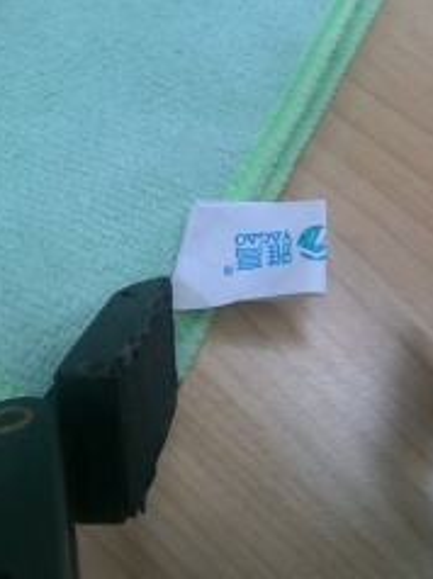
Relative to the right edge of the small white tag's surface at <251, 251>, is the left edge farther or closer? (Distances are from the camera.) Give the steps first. Normal (right, down, forward): x=-0.23, y=-0.19, z=-0.96
Result: Farther
